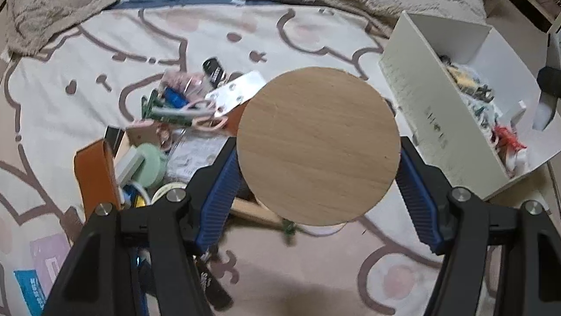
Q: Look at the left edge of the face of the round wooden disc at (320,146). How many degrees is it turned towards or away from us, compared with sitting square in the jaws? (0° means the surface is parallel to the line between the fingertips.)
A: away by 5°
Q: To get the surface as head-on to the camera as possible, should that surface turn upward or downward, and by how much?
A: turn it up by 8°
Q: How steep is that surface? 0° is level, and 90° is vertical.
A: 40°
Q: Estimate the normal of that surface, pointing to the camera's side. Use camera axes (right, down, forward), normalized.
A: [-0.21, 0.18, -0.96]
